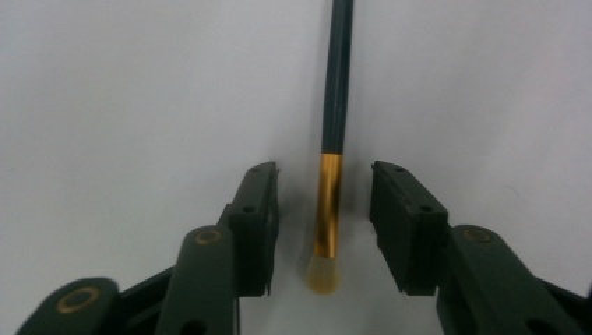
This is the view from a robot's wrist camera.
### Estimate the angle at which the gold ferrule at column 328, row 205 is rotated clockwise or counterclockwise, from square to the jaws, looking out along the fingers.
3 degrees clockwise

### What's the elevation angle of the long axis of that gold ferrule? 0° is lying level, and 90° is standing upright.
0 degrees

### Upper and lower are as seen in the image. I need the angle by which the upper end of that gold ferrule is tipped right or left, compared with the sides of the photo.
4 degrees right

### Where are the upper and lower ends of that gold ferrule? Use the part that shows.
column 331, row 154 and column 324, row 257

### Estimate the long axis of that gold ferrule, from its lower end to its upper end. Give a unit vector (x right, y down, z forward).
x=0.05, y=-1.00, z=-0.06

